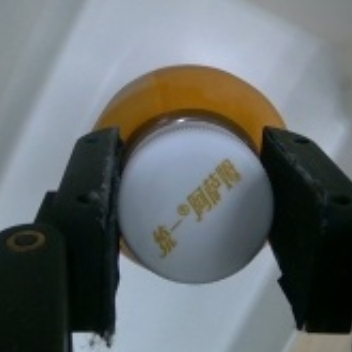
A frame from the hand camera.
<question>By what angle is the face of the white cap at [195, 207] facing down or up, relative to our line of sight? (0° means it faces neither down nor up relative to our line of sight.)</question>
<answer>Down by 10°.</answer>
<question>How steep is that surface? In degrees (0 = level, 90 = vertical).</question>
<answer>7°.</answer>
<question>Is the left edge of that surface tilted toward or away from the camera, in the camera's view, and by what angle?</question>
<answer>Toward the camera by 7°.</answer>
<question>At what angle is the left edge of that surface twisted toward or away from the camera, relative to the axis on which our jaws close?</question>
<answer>Toward the camera by 2°.</answer>
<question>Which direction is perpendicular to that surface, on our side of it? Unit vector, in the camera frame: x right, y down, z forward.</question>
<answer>[0.08, 0.10, -0.99]</answer>
